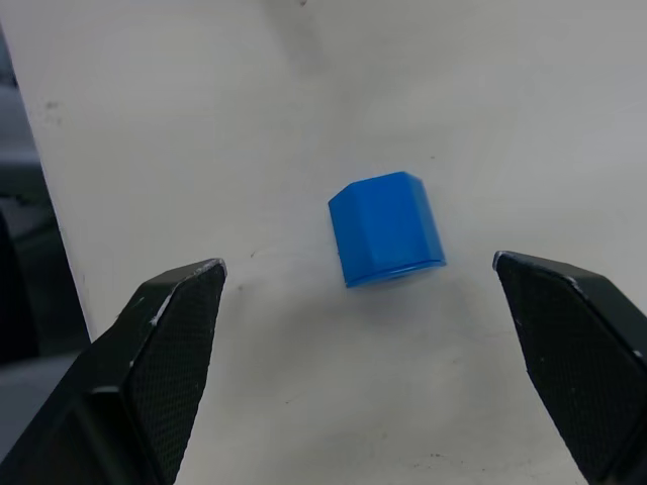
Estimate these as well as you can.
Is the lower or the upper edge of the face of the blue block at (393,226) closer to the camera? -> lower
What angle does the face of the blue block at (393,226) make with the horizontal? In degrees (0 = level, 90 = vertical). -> 9°
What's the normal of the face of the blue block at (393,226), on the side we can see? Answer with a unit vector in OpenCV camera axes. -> x=-0.10, y=-0.32, z=-0.94
